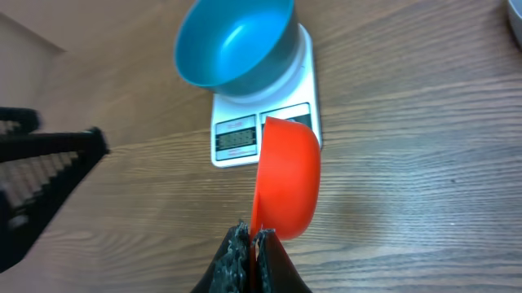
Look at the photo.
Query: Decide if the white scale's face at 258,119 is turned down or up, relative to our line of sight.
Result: Up.
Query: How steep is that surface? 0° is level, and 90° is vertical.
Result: 6°.
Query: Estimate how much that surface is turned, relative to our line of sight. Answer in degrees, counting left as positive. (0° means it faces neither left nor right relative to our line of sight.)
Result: 29
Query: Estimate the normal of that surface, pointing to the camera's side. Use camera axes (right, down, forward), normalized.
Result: (-0.46, -0.22, -0.86)
